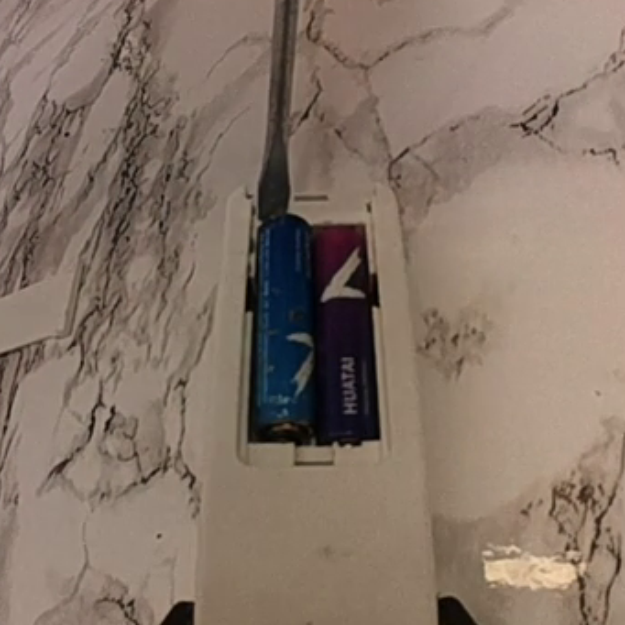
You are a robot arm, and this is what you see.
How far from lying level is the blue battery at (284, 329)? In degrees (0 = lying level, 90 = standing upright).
1 deg
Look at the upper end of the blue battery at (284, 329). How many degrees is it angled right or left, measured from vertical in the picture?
left by 1 deg
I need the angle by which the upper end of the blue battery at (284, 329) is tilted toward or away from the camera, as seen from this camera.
away by 31 deg
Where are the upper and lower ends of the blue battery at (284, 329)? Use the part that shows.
(283, 215) and (286, 442)
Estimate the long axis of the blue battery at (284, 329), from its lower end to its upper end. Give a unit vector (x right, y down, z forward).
x=-0.04, y=-0.85, z=0.52
